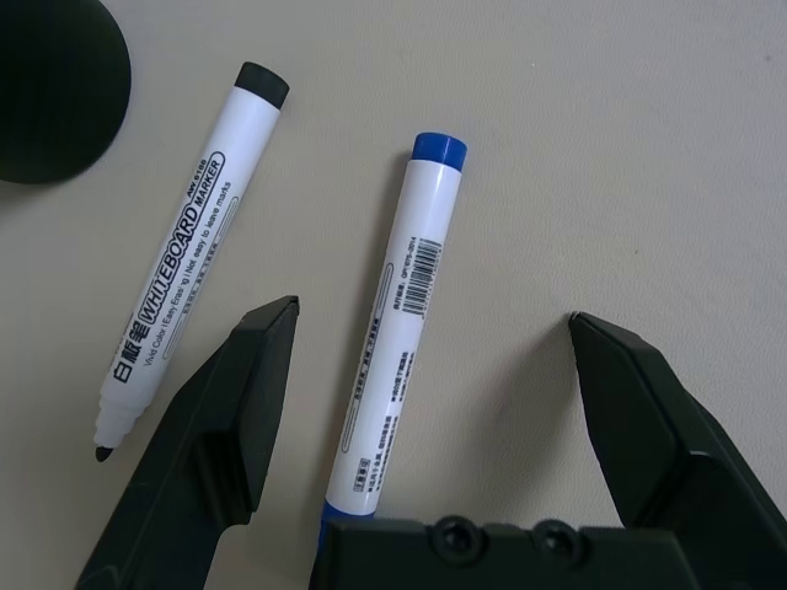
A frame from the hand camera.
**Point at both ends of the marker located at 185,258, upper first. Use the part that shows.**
268,70 and 97,459

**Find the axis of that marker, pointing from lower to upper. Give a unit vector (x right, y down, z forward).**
x=0.43, y=-0.90, z=-0.05

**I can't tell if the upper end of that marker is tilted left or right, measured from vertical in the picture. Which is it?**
Right

